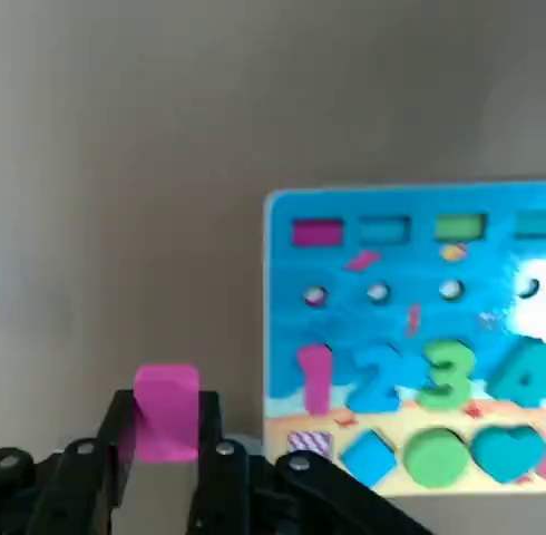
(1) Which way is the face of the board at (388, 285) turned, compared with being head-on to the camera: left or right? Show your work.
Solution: Normal (right, down, forward): x=0.17, y=0.20, z=-0.97
Result: right
